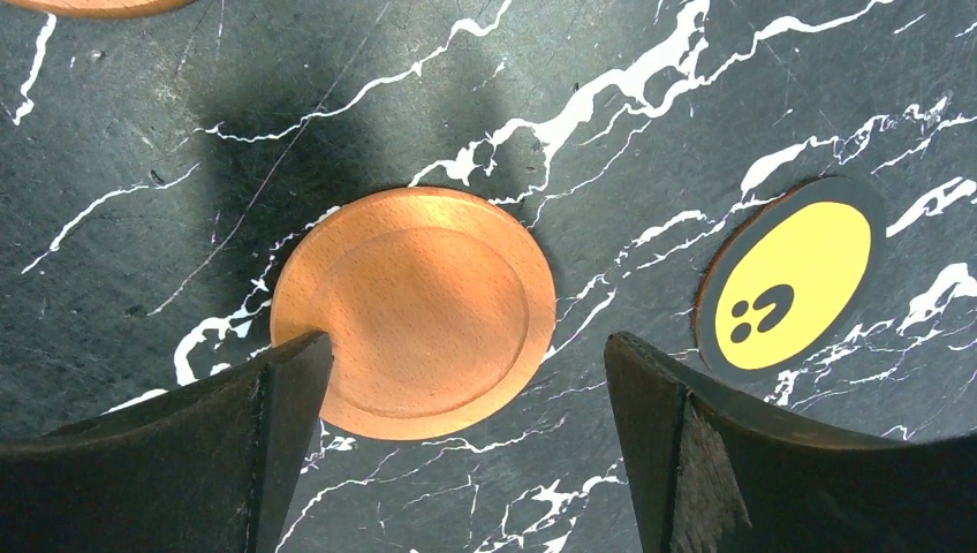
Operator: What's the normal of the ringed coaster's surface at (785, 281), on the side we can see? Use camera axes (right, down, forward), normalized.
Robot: (0.25, 0.42, -0.87)
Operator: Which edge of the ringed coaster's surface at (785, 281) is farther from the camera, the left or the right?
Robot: right
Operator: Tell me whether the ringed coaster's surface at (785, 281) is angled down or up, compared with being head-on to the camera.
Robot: down
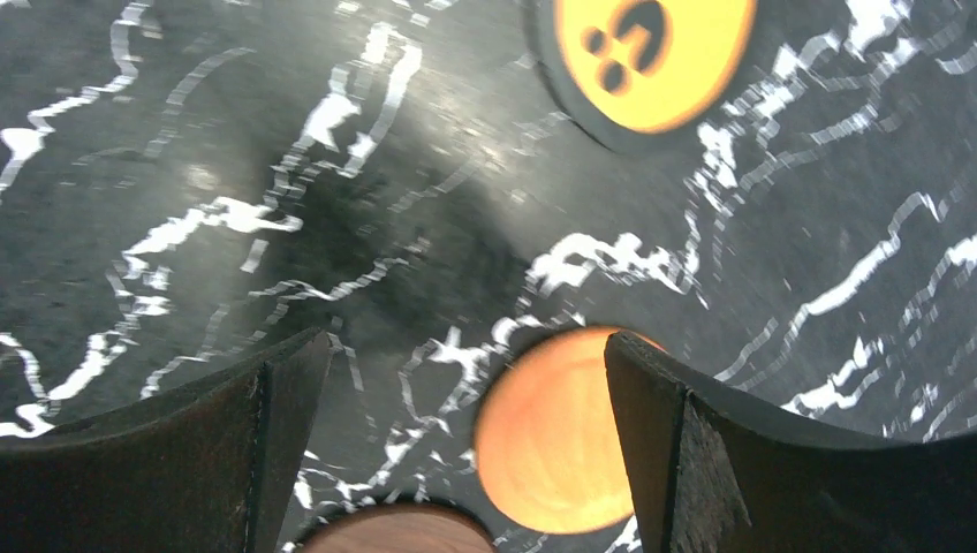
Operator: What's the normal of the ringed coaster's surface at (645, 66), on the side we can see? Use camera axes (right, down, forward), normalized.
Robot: (0.22, 0.28, -0.93)
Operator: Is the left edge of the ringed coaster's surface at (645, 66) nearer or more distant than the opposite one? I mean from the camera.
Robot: nearer
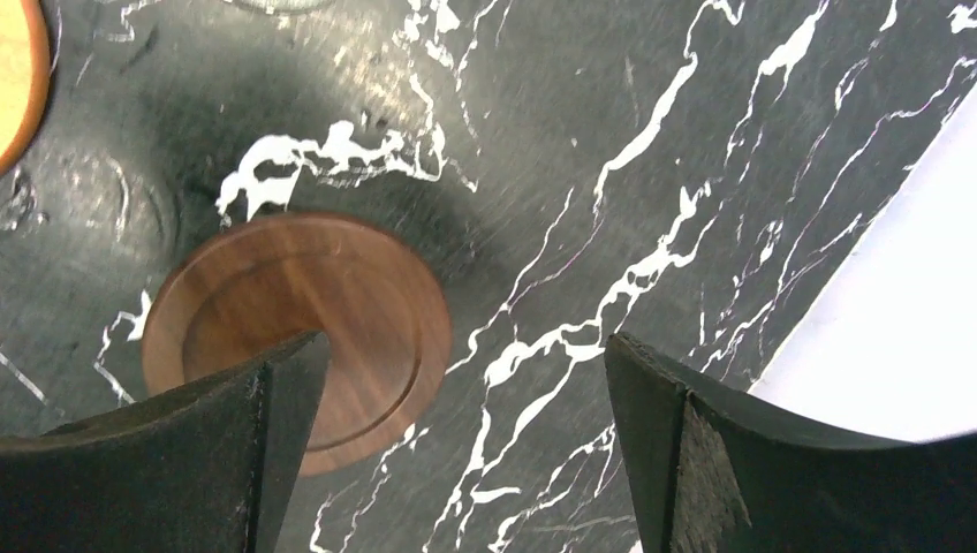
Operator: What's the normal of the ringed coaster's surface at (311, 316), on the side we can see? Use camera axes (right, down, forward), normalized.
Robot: (0.38, 0.35, -0.85)
